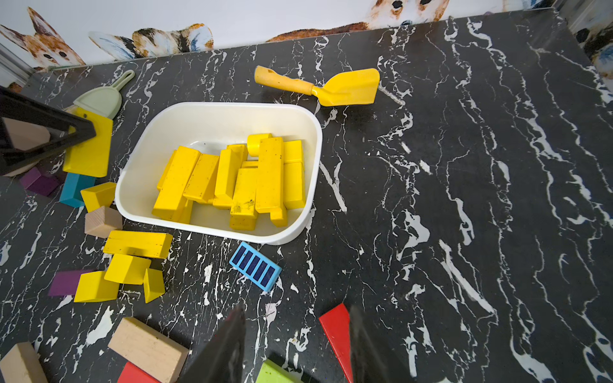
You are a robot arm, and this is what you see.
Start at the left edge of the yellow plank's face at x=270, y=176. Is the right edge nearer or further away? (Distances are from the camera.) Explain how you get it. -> Normal (right, down, forward): x=-0.14, y=-0.42, z=-0.90
Result: nearer
